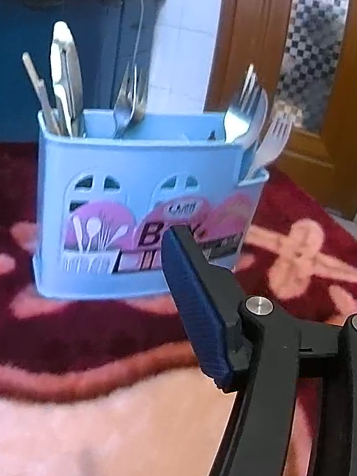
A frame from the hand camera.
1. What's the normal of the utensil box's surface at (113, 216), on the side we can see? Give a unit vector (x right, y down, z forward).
x=0.34, y=0.59, z=-0.73
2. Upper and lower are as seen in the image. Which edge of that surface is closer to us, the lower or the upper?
upper
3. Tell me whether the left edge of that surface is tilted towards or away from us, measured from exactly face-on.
towards
